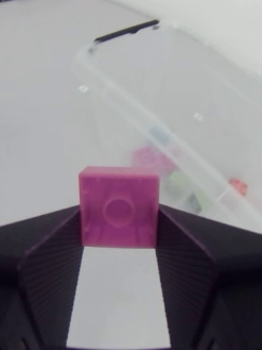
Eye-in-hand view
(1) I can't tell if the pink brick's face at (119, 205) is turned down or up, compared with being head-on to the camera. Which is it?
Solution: down
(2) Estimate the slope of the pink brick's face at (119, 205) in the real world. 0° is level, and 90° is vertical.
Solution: 39°
